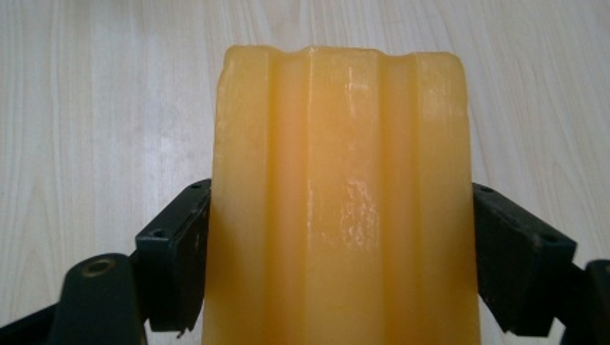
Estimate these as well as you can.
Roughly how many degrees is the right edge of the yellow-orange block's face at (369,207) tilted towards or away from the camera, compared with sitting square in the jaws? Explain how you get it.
Normal (right, down, forward): (0.08, -0.13, -0.99)
Line between the fingertips: (1.00, 0.01, 0.01)
Result: 4° away

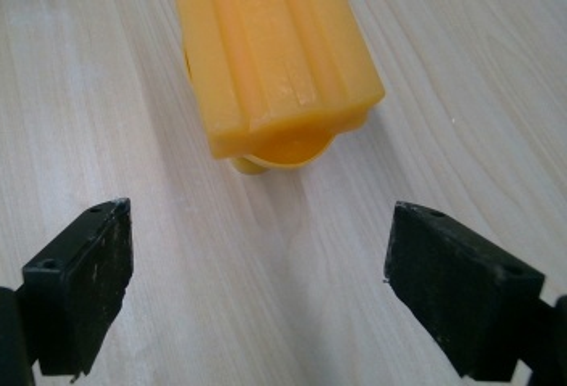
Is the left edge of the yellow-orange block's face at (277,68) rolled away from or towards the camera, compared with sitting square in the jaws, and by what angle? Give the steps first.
Normal (right, down, forward): (0.11, -0.25, -0.96)
Line between the fingertips: (0.99, 0.01, 0.17)
Result: 3° away

